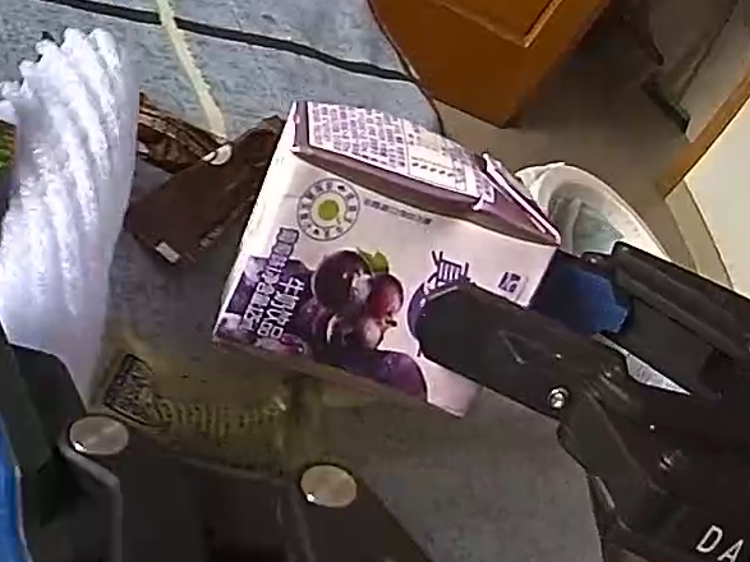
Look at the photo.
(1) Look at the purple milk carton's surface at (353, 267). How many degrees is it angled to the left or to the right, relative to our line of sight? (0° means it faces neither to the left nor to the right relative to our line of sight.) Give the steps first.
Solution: Normal (right, down, forward): [0.12, 0.41, -0.90]
Result: 6 deg right
